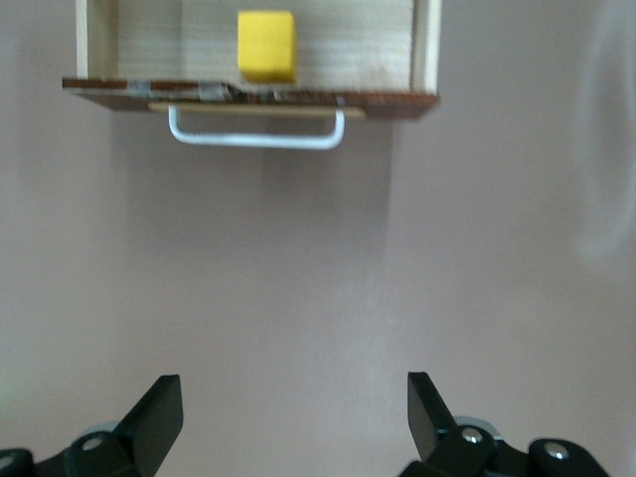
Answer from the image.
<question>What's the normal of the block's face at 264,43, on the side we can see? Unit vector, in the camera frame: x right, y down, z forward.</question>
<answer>(-0.03, 0.05, -1.00)</answer>
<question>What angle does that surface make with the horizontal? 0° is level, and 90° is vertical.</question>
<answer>1°</answer>
